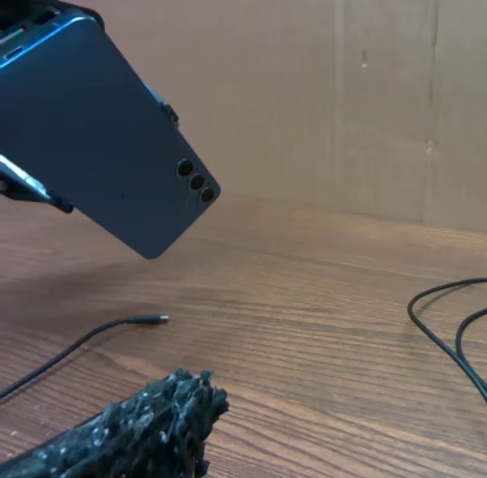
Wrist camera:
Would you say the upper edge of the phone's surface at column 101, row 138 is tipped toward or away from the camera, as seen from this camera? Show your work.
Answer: Normal (right, down, forward): x=0.65, y=0.46, z=-0.60
Result: toward
